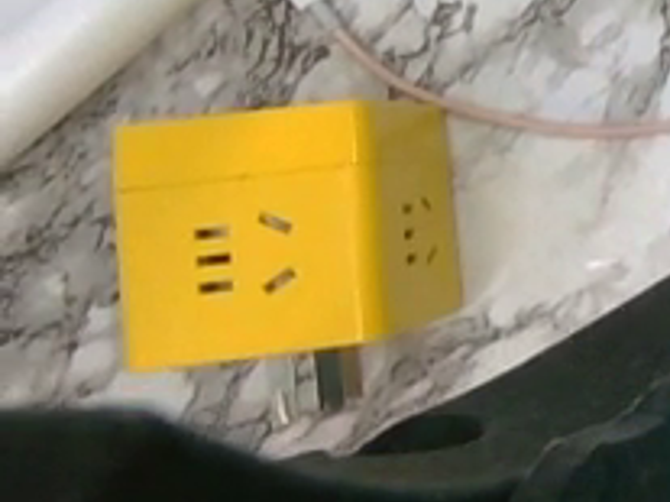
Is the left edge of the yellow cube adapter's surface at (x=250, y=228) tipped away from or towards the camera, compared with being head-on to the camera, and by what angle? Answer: away by 26°
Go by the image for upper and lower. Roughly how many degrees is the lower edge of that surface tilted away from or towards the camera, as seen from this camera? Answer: away by 4°
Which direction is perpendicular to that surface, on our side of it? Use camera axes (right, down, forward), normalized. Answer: x=-0.39, y=0.08, z=-0.92
